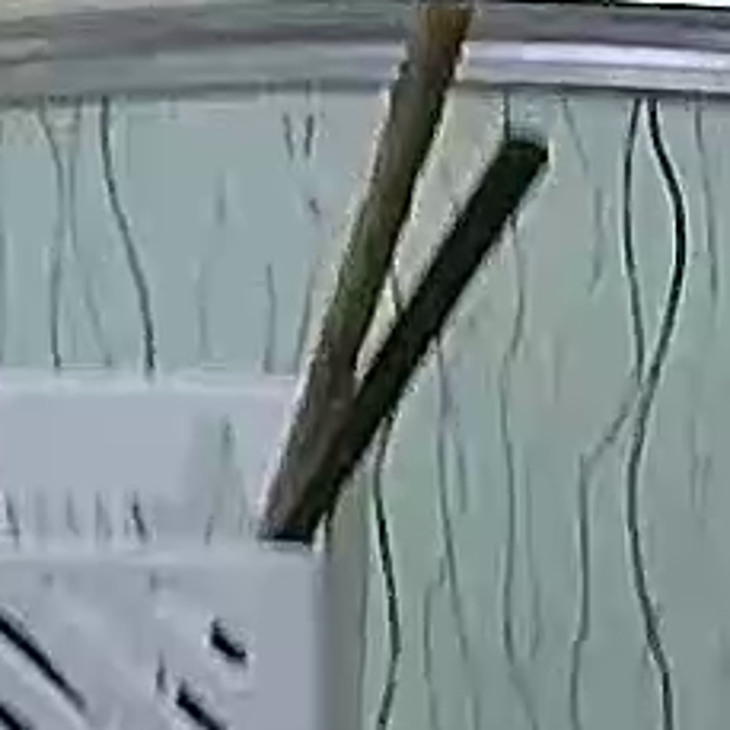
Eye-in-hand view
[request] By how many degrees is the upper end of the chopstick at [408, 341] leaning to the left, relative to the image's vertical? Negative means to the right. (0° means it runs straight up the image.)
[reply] -31
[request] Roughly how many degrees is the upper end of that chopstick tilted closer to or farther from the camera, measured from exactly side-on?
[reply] 30° closer to the camera.
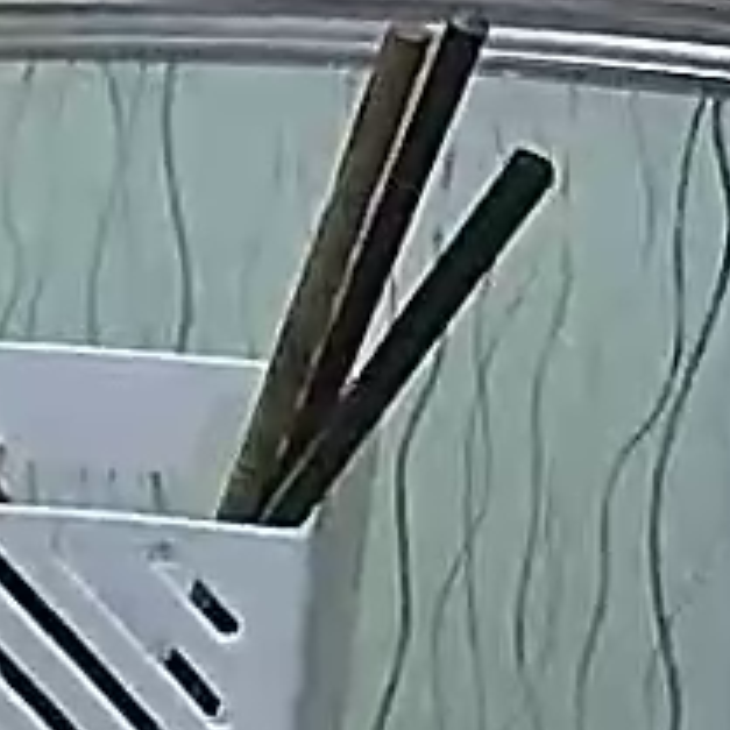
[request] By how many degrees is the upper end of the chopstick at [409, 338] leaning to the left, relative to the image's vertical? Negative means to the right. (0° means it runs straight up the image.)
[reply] -36
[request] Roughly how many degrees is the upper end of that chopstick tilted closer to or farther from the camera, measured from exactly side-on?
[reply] 32° closer to the camera.
